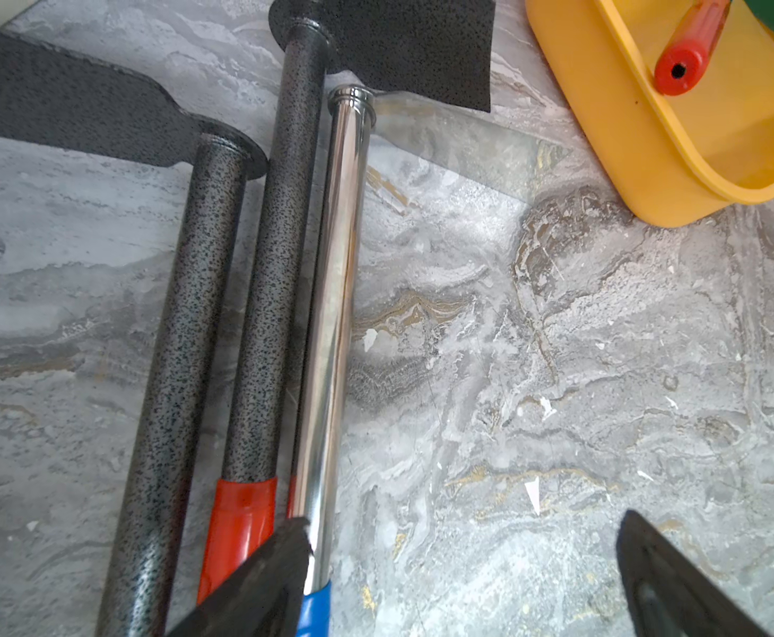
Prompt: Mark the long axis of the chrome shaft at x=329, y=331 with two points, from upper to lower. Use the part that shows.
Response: x=354, y=85 and x=302, y=594

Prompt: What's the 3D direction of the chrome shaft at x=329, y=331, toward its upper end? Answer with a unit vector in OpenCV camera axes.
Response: x=0.07, y=-0.97, z=0.23

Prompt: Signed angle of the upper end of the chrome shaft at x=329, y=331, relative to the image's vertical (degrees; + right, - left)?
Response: 6

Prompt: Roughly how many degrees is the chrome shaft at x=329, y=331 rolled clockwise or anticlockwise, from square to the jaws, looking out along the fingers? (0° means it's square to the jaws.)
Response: Clockwise by 2 deg.

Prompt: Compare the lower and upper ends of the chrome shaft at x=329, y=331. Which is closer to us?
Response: Lower.

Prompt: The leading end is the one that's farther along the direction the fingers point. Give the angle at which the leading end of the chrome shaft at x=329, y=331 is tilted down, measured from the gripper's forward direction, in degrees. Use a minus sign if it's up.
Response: -50

